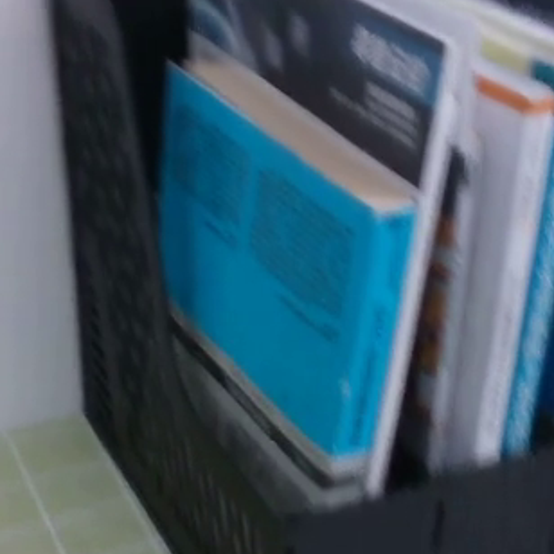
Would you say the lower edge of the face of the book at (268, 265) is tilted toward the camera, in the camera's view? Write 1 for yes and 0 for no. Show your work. Normal (right, down, forward): x=-0.87, y=0.11, z=-0.49
Result: 0
